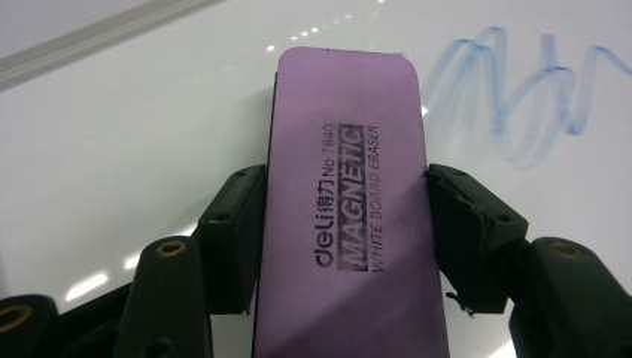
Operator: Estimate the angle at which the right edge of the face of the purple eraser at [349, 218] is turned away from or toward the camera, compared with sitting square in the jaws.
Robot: 4 degrees away
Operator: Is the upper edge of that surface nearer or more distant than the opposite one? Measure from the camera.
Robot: more distant
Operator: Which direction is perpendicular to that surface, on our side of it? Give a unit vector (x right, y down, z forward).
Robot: (0.07, -0.36, -0.93)
